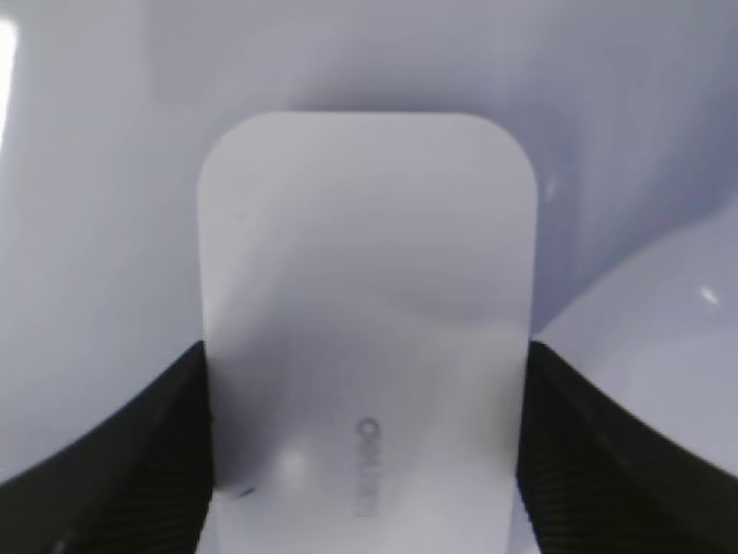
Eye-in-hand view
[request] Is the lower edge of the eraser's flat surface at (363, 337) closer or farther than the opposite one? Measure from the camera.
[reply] farther
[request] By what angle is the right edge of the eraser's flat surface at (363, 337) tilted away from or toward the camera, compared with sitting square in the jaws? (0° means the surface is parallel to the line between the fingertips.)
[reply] 1 deg toward
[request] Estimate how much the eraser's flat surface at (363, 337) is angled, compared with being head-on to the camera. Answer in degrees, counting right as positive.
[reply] 0
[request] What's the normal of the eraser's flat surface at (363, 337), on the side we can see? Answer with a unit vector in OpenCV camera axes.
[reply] (0.01, 0.23, -0.97)
